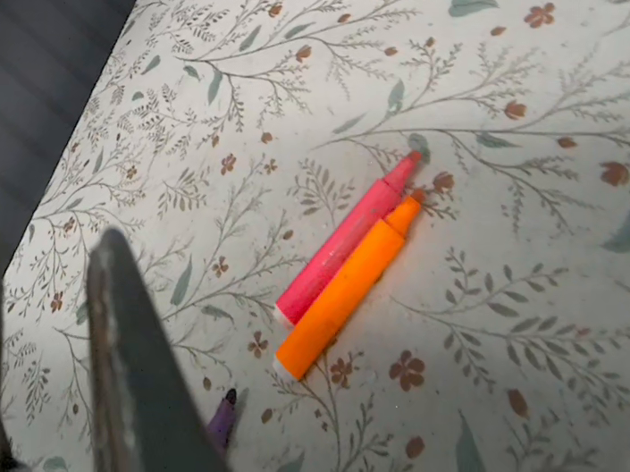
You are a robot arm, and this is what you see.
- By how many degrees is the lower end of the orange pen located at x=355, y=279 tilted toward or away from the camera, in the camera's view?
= away by 2°
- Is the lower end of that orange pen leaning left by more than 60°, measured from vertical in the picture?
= no
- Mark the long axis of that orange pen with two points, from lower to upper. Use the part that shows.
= x=286, y=369 and x=422, y=192
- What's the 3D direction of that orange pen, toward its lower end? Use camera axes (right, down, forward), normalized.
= (-0.66, 0.75, 0.03)
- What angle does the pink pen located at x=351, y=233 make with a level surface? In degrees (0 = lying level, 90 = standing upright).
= 2°
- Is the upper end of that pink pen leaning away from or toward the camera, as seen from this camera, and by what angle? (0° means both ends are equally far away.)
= toward by 1°
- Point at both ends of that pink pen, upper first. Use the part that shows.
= x=418, y=153 and x=283, y=313
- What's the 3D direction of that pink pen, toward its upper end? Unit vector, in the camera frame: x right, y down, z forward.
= (0.68, -0.73, -0.05)
